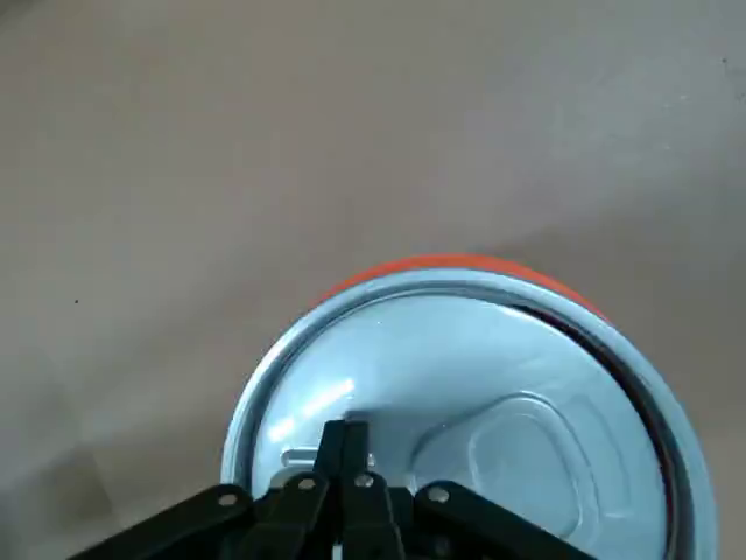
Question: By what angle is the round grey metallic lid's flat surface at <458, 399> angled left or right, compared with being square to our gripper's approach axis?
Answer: 11 degrees left

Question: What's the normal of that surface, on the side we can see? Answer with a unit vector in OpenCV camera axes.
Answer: [-0.19, 0.04, -0.98]

